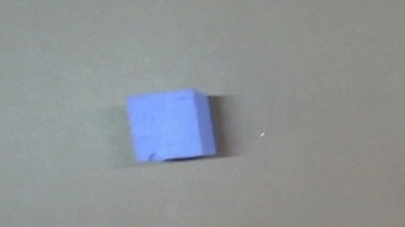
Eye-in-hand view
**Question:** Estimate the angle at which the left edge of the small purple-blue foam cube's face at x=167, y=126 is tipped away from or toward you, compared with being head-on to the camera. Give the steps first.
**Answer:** Normal (right, down, forward): x=-0.18, y=-0.02, z=-0.98
Result: 14° away from me

